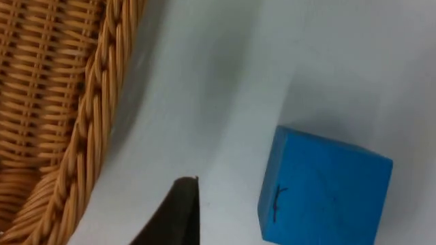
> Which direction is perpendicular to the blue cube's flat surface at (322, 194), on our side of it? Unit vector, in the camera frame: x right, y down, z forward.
[-0.06, 0.05, -1.00]
